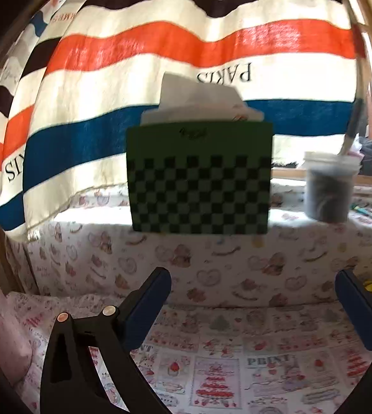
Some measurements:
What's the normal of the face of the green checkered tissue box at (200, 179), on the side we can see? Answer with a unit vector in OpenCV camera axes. (-0.23, 0.30, -0.93)
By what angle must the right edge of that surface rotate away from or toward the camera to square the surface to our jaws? turn it toward the camera by 5 degrees
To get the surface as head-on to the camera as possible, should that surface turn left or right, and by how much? turn it right by 9 degrees
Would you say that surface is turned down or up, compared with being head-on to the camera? down
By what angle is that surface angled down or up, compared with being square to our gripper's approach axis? down by 4 degrees
